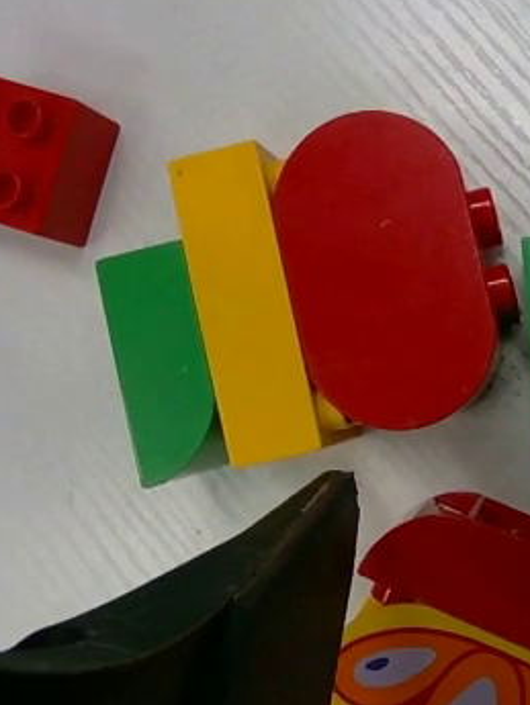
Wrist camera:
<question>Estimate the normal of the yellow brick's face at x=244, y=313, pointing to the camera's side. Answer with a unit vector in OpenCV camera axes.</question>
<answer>x=-0.34, y=-0.03, z=-0.94</answer>
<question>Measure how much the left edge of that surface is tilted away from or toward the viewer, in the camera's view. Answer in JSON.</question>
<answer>{"direction": "away", "degrees": 21}</answer>
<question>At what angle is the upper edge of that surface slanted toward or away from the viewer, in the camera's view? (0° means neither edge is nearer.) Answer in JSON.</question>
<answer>{"direction": "away", "degrees": 4}</answer>
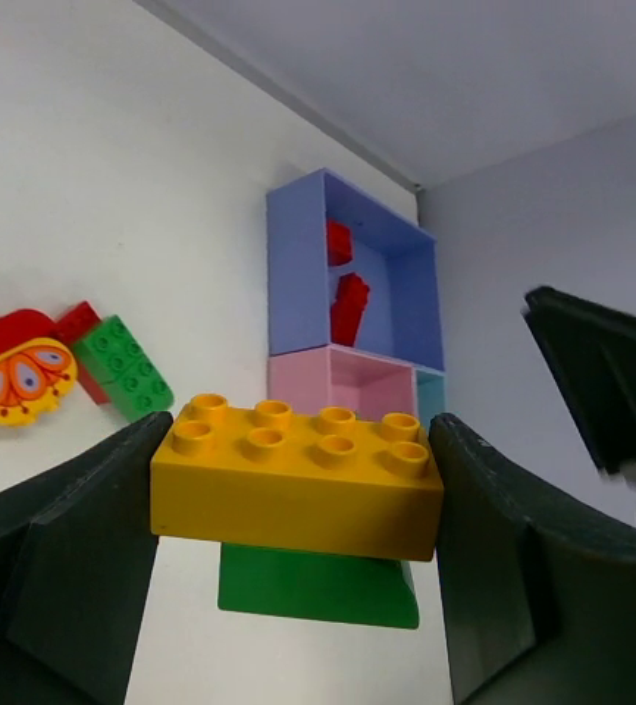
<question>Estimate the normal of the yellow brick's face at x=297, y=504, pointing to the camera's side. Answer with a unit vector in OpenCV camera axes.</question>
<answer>x=-0.04, y=0.32, z=-0.95</answer>
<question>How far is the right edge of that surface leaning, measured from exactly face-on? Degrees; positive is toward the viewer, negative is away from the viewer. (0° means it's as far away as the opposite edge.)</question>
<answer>5</answer>
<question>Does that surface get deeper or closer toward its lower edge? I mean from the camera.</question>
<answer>Deeper</answer>
